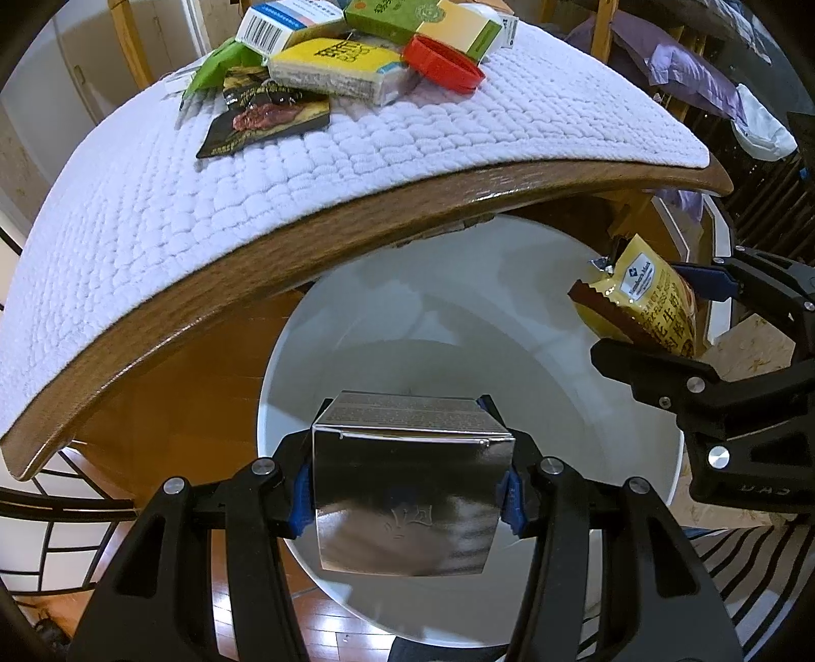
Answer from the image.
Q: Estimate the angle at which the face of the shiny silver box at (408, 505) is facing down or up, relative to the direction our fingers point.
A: Up by 15 degrees
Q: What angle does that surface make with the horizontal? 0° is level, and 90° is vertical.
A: 22 degrees
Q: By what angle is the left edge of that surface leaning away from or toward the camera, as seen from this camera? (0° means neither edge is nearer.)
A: Toward by 3 degrees
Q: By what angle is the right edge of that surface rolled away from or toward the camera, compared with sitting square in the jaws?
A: Away by 1 degree
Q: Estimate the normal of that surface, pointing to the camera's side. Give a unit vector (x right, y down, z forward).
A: x=0.04, y=0.00, z=-1.00
